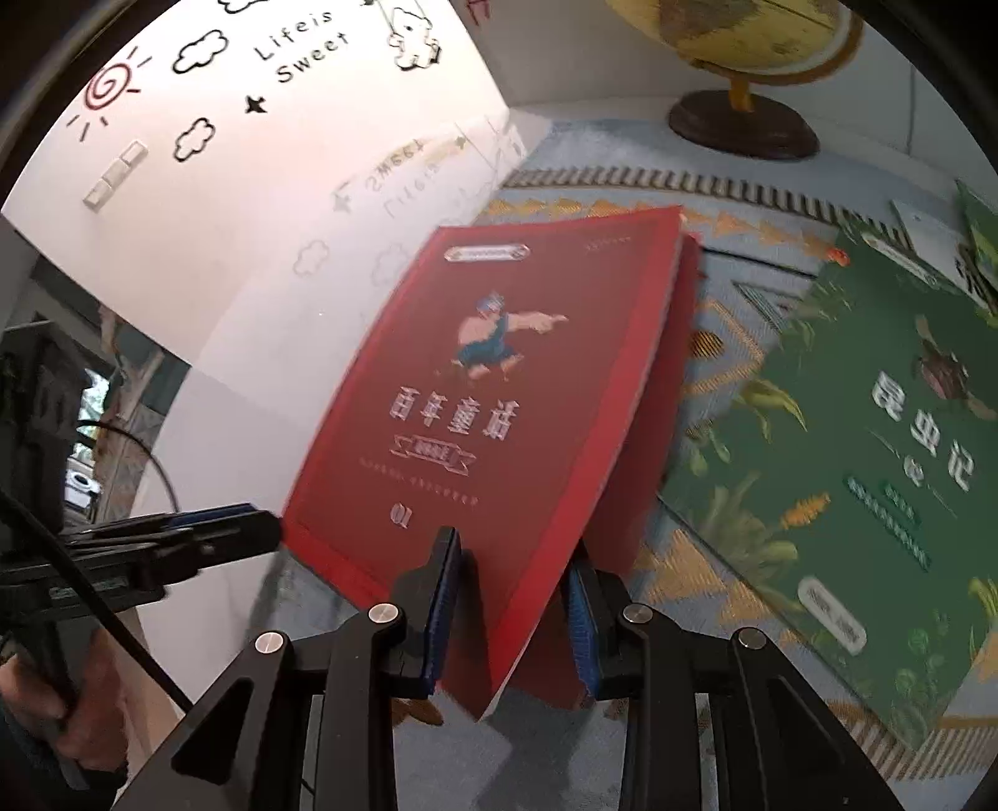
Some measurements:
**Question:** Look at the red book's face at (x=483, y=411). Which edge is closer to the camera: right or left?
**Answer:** right

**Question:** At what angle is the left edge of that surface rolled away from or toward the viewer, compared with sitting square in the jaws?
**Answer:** away by 26 degrees

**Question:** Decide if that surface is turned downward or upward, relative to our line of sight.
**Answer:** up

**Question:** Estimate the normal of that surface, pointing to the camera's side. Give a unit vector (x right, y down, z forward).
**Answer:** (-0.44, -0.48, -0.76)

